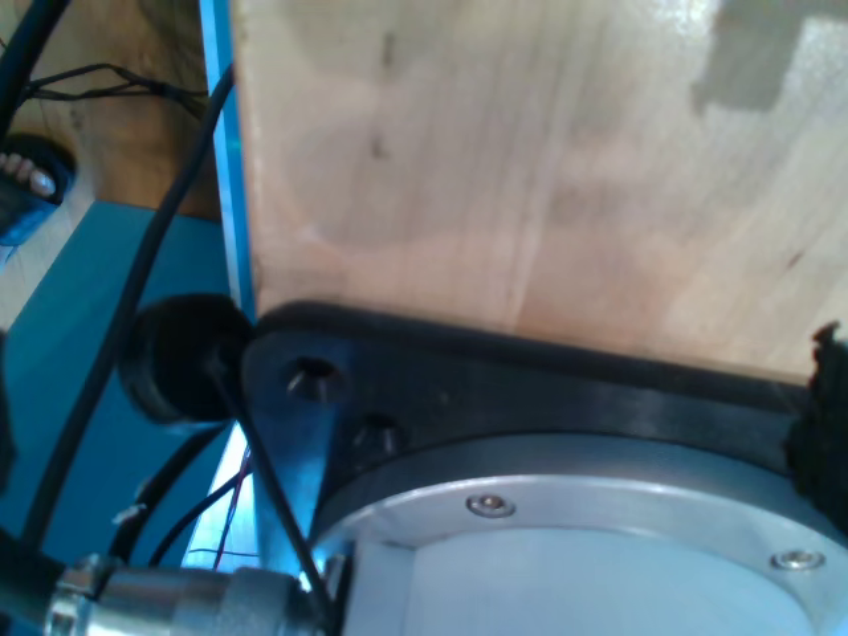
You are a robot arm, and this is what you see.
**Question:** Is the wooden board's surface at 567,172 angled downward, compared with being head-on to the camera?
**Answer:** Yes.

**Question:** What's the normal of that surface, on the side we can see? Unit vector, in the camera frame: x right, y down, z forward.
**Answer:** [-0.13, 0.70, -0.70]

